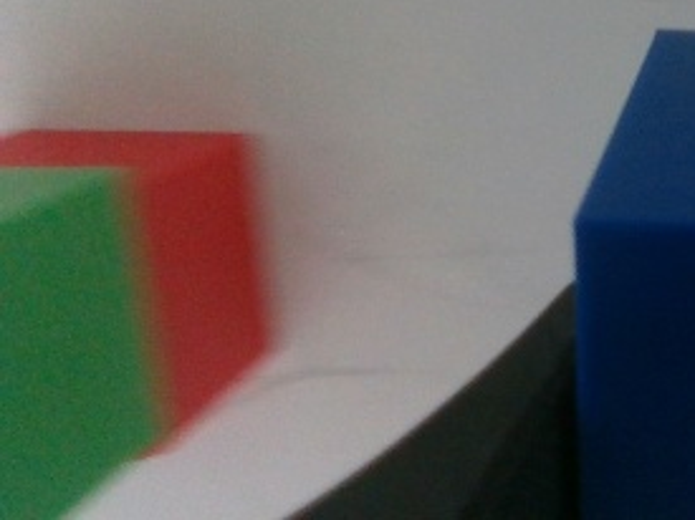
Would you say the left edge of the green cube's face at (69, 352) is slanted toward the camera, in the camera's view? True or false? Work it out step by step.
Normal (right, down, forward): (0.95, -0.06, -0.32)
Result: true

